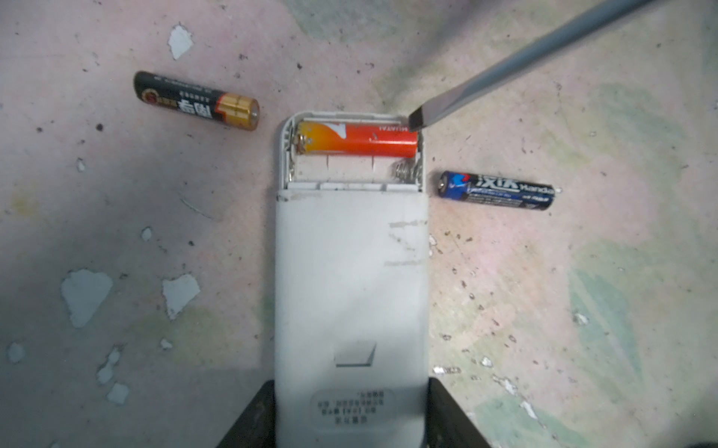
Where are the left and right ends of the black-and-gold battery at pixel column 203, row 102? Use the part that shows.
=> column 133, row 83 and column 259, row 117
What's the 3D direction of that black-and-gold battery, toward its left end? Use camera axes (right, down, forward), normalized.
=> (-0.97, -0.25, -0.05)
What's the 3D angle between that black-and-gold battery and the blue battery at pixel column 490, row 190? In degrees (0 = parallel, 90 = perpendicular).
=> 8 degrees
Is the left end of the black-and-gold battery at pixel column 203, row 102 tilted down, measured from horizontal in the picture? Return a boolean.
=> false
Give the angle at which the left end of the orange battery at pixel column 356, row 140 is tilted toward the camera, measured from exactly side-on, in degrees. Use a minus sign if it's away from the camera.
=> 3
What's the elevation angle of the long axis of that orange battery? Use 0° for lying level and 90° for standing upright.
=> 0 degrees
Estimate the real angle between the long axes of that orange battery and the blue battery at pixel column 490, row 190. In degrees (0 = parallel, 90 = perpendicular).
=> 4 degrees
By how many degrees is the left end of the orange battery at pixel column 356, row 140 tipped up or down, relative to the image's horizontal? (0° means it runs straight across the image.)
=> 3 degrees up
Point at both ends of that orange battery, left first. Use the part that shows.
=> column 295, row 137 and column 417, row 144
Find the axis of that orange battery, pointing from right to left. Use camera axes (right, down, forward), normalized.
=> (-1.00, -0.04, -0.07)
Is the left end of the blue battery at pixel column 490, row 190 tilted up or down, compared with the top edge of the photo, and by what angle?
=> 8 degrees up
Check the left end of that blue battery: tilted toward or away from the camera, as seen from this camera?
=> toward
